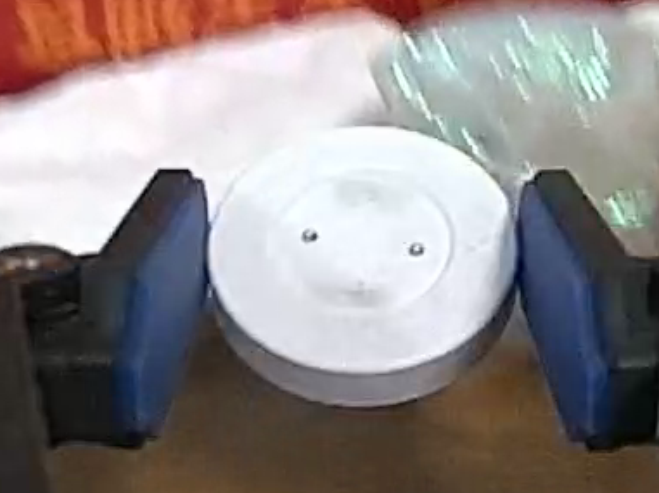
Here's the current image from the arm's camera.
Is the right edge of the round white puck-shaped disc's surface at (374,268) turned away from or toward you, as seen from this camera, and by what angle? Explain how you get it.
Normal (right, down, forward): [-0.07, -0.59, -0.81]
Result: toward by 3°
